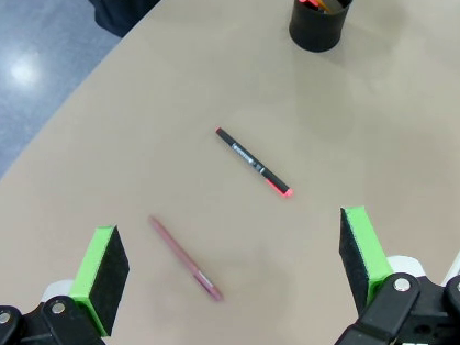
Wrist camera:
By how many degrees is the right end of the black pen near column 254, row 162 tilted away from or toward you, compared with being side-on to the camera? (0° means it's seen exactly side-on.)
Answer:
10 degrees toward
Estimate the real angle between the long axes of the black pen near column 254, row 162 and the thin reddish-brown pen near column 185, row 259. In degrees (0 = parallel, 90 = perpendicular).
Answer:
4 degrees
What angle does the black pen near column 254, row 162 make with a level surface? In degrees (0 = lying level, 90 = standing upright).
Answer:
0 degrees
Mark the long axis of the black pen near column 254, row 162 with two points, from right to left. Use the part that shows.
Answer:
column 291, row 196 and column 217, row 128
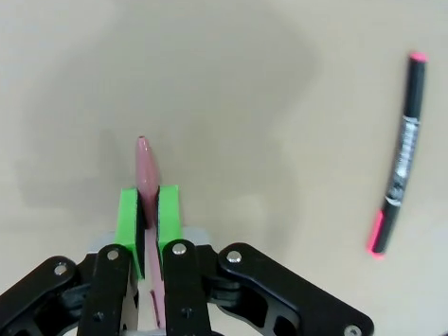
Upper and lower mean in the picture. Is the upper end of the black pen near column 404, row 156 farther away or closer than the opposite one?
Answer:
closer
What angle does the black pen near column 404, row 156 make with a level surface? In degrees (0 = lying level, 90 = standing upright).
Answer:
0 degrees
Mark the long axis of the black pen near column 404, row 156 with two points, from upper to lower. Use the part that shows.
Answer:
column 419, row 53 and column 374, row 255
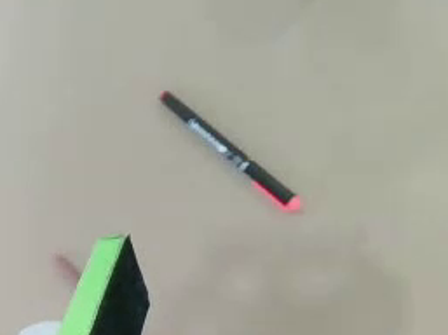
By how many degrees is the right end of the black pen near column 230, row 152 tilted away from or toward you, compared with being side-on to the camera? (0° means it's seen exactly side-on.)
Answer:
12 degrees toward
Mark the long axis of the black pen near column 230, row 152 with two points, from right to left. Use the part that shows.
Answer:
column 300, row 210 and column 162, row 94
